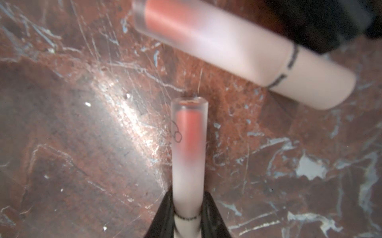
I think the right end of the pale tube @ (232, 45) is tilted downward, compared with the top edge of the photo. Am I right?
Yes

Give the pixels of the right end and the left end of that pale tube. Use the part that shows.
(349, 94) and (133, 3)

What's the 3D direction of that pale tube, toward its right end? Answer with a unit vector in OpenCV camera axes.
x=0.93, y=0.36, z=0.04

